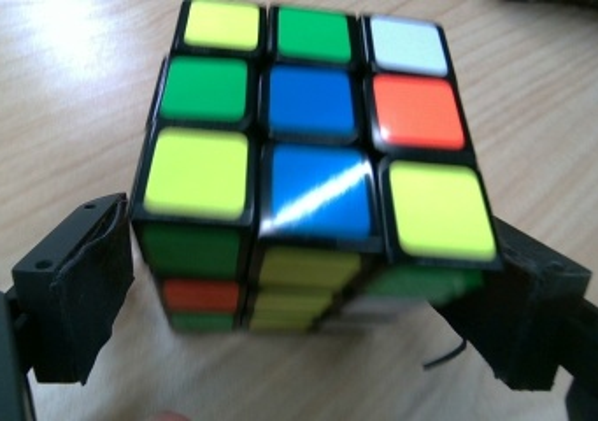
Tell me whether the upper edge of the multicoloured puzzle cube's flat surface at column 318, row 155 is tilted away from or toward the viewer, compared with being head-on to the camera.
away
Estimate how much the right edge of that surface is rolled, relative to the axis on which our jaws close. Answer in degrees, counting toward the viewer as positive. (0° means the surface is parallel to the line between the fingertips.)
-5
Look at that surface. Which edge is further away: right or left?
right
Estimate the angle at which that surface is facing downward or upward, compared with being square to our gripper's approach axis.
45° up
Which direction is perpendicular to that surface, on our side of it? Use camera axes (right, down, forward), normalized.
(0.24, -0.44, -0.87)
